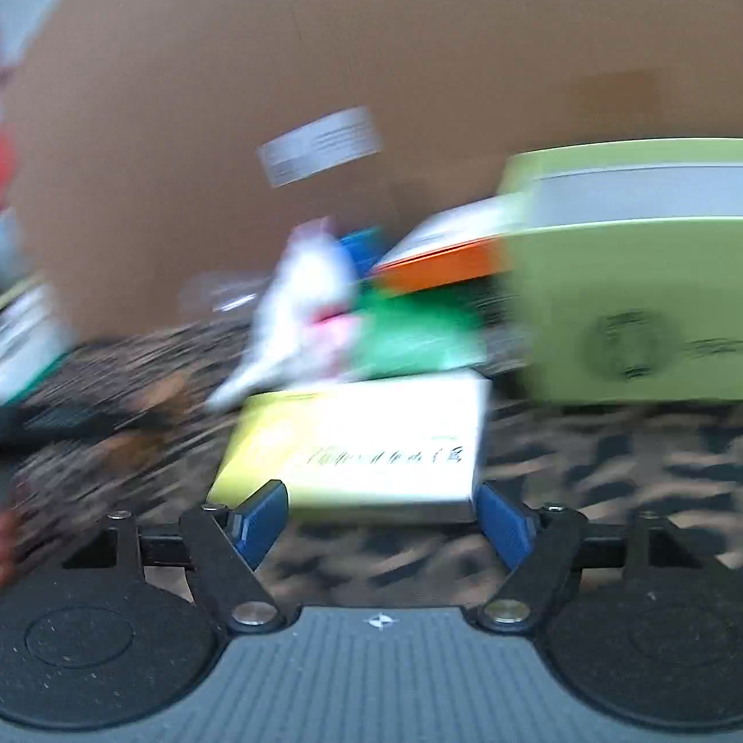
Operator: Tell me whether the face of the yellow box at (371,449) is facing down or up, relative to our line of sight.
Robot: up
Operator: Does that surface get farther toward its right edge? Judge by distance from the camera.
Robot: no
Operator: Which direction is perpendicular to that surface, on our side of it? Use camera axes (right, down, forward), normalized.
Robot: [-0.28, -0.73, -0.62]
